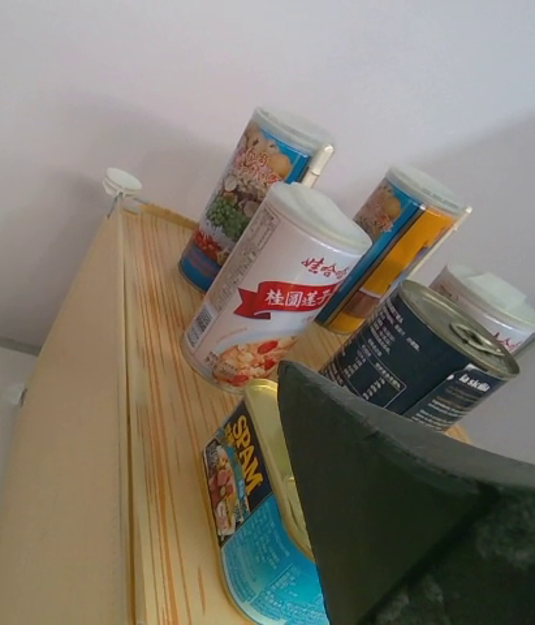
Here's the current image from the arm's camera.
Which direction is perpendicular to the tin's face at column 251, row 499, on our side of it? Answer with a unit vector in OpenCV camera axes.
(-0.81, -0.35, -0.48)
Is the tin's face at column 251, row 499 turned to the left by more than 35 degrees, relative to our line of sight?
Yep
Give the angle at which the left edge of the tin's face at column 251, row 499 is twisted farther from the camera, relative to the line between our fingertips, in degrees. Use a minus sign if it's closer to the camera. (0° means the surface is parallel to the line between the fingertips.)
63
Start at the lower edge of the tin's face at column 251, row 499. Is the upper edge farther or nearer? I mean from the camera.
Farther
